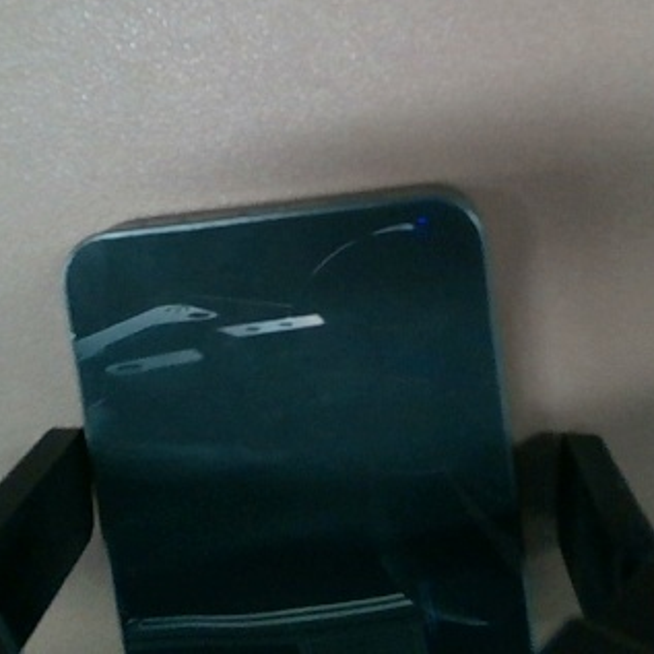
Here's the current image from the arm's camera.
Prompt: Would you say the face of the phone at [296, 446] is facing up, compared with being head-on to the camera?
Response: no

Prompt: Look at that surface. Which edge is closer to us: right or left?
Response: the right edge

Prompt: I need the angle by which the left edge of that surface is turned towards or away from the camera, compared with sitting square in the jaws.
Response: away from the camera by 3 degrees

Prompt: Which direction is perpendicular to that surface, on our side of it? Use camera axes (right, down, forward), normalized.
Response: x=-0.12, y=0.26, z=-0.96

